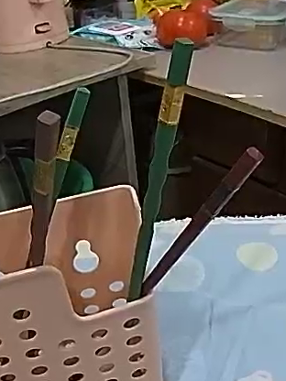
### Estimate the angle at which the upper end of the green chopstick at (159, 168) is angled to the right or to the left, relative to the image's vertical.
to the right by 11°

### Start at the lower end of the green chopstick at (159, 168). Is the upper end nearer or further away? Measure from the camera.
nearer

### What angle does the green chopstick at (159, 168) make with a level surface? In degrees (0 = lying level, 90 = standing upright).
74°

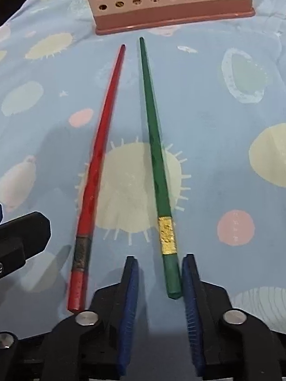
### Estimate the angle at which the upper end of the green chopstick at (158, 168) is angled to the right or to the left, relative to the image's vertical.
to the left by 7°

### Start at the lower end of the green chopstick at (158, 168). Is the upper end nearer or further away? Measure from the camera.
further away

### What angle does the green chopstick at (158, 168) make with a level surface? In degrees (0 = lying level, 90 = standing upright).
1°

